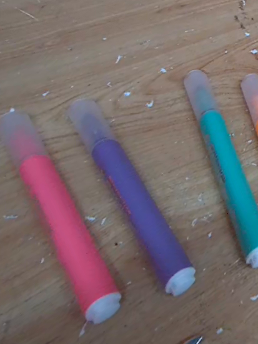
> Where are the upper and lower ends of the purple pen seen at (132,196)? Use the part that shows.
(78,99) and (186,290)
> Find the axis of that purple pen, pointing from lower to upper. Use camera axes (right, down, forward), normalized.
(-0.42, -0.73, 0.54)
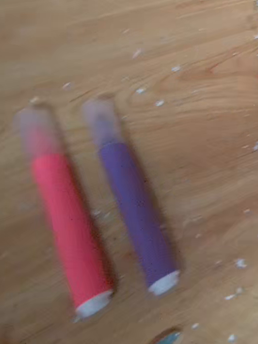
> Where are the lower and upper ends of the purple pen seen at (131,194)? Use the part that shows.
(170,288) and (92,99)
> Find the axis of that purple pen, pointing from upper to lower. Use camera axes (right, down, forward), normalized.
(0.36, 0.84, -0.41)
